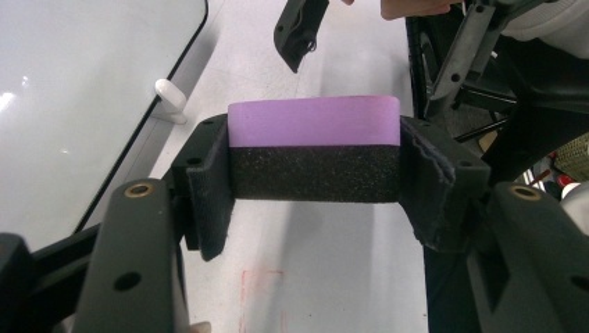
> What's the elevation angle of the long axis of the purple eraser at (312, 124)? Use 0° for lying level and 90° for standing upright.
18°.
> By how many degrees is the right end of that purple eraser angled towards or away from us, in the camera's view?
4° towards us.
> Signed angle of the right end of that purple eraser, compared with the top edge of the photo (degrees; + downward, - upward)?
-1
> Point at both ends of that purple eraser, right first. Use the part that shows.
(399, 122) and (228, 126)
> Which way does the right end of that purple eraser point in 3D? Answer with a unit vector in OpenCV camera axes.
[0.99, 0.00, -0.13]
